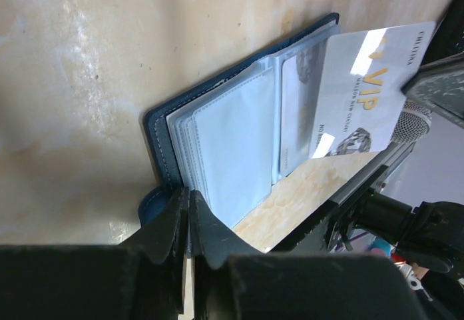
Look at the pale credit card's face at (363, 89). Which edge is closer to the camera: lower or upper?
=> upper
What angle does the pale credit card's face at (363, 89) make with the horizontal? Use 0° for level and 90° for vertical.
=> 44°
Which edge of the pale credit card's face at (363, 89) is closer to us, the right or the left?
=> left
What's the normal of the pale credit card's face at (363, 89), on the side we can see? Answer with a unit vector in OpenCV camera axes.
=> x=0.08, y=0.62, z=-0.78
